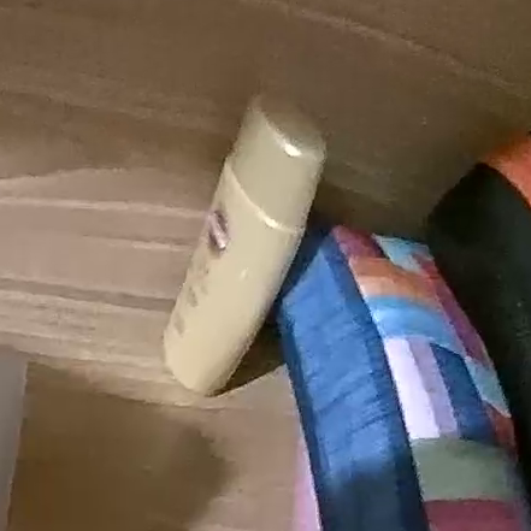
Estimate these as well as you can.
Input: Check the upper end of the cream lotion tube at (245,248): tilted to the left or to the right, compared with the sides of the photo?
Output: Right
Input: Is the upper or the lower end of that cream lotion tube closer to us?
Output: Upper
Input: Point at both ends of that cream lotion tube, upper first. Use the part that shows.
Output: (292,106) and (185,386)
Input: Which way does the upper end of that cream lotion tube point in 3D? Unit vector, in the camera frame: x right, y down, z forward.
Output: x=0.36, y=-0.78, z=-0.51
